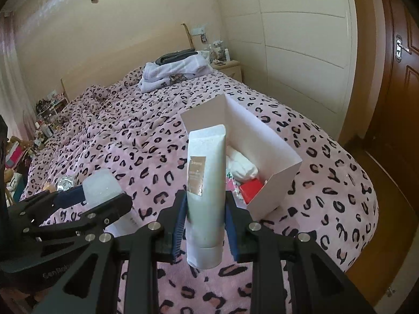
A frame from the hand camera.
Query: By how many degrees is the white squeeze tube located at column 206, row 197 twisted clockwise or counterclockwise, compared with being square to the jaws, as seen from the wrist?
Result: Clockwise by 1 degree.
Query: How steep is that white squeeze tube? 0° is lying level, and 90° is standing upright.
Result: 45 degrees.
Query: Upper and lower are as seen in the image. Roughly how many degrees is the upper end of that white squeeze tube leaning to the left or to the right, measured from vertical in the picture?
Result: To the right by 1 degree.
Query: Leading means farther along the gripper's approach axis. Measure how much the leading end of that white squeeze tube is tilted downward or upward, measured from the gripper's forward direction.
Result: Upward by 75 degrees.
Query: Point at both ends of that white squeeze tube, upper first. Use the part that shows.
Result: column 207, row 124 and column 204, row 269
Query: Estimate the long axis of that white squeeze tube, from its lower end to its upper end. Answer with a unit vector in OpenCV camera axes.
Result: x=0.01, y=-1.00, z=-0.03
